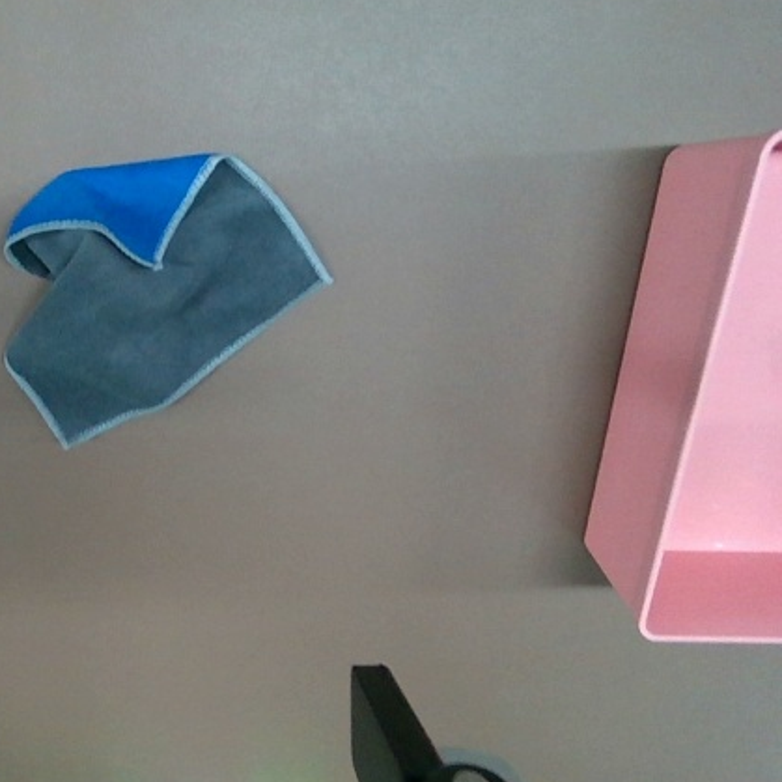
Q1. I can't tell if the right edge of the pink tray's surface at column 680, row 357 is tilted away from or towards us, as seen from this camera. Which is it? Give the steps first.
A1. Normal (right, down, forward): (-0.99, -0.03, -0.17)
Result: Towards us.

